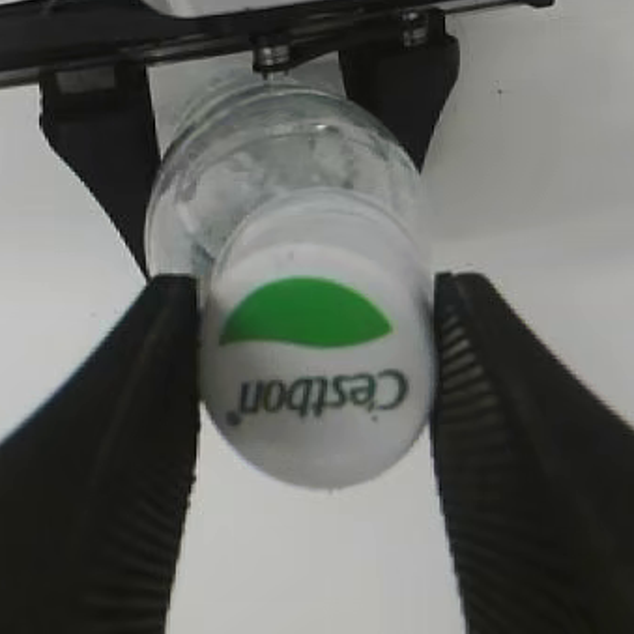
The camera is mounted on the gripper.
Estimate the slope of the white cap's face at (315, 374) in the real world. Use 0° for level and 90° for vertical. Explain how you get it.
Normal (right, down, forward): x=-0.16, y=0.34, z=-0.93
Up: x=0.08, y=0.25, z=-0.97
Result: 15 deg
